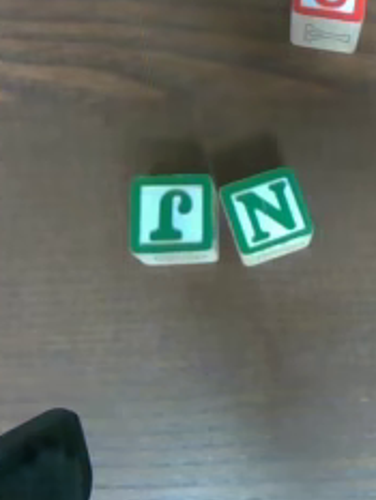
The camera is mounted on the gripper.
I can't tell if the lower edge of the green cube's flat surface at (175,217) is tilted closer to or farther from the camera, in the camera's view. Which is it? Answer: closer
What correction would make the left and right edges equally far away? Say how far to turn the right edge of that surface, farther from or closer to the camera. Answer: turn it 7° farther from the camera
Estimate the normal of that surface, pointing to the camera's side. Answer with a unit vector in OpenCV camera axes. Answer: (-0.11, -0.14, -0.98)
